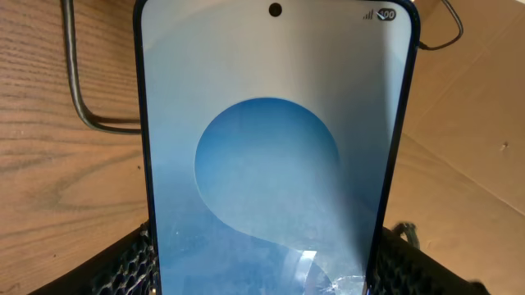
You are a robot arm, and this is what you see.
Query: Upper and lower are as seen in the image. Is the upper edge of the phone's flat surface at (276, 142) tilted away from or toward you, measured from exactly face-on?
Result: Toward.
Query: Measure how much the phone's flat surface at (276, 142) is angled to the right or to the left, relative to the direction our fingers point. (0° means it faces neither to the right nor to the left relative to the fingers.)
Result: Left by 1°.
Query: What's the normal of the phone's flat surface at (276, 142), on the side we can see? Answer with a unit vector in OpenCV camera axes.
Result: [-0.02, 0.28, -0.96]
